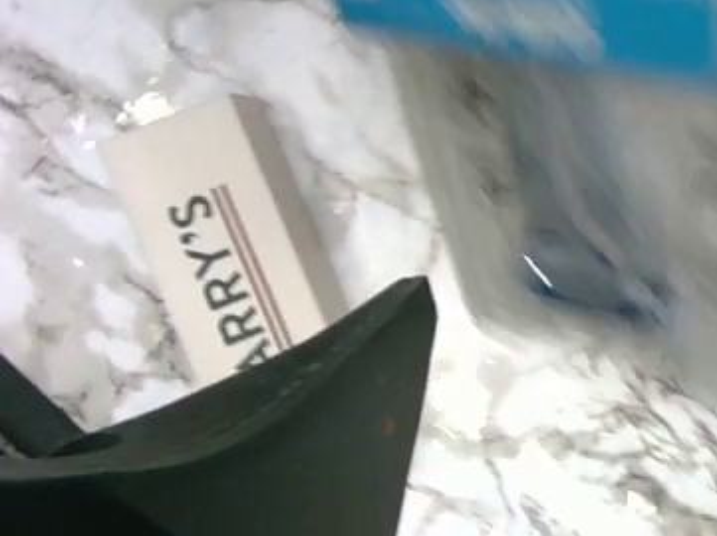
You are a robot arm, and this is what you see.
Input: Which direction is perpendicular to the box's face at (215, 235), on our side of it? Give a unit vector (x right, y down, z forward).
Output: [-0.23, 0.10, -0.97]
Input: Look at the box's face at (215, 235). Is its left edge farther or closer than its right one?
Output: Farther.
